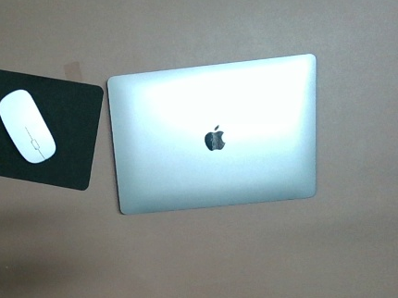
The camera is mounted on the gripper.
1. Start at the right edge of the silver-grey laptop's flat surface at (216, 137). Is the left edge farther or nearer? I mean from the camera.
nearer
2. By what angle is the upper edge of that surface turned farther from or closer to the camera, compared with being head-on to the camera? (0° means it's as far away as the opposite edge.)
0 deg
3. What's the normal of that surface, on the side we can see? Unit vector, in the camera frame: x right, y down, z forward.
x=0.20, y=0.04, z=-0.98
